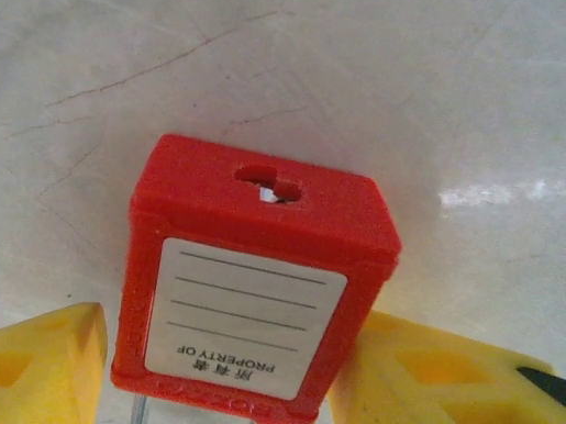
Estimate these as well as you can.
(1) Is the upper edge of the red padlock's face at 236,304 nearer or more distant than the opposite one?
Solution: nearer
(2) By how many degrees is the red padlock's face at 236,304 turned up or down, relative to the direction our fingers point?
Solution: 0 deg
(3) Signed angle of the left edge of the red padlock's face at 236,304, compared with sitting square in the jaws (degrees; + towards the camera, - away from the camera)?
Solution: -7
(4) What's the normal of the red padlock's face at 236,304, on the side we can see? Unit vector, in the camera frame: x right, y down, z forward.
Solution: x=0.03, y=0.53, z=-0.84
